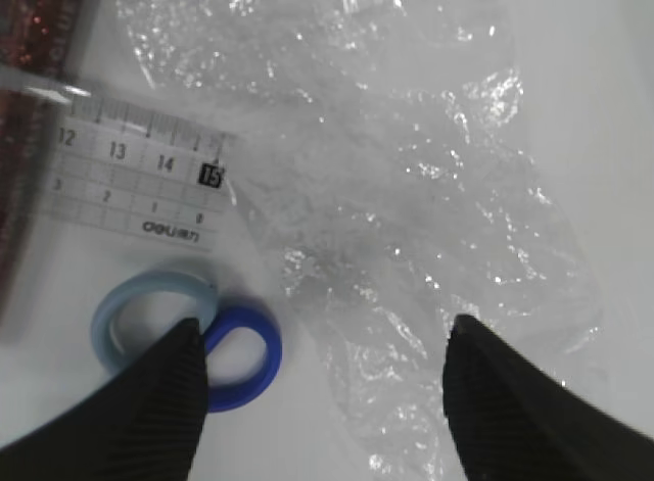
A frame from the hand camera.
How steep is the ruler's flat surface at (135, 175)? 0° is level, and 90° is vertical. 3 deg
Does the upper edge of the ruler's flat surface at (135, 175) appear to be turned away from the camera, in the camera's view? No
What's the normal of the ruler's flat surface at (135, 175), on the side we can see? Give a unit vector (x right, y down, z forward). [0.14, 0.37, -0.92]
